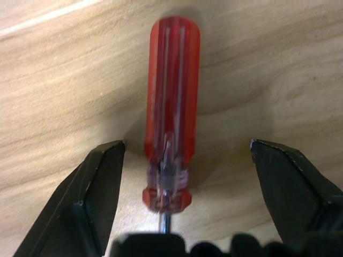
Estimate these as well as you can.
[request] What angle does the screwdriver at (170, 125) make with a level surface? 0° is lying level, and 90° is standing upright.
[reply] 1 degree
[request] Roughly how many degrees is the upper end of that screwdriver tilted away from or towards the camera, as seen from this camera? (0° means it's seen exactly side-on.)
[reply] towards by 1 degree
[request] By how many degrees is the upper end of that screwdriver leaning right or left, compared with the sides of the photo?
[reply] right by 3 degrees
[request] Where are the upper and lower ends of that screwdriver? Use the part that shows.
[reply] (175, 16) and (165, 233)
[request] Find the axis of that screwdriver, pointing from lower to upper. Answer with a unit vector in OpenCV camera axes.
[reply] [0.05, -1.00, -0.02]
